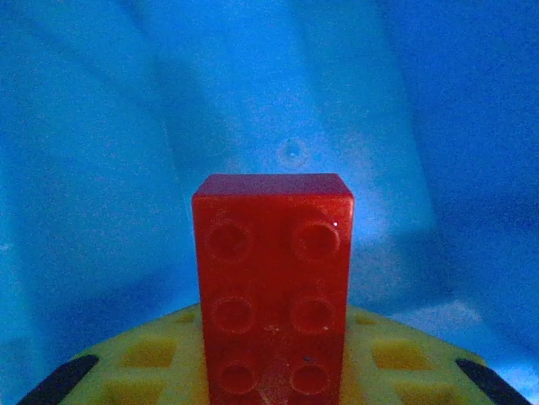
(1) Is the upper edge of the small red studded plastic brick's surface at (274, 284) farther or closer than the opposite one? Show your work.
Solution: Normal (right, down, forward): [-0.01, 0.25, -0.97]
Result: closer
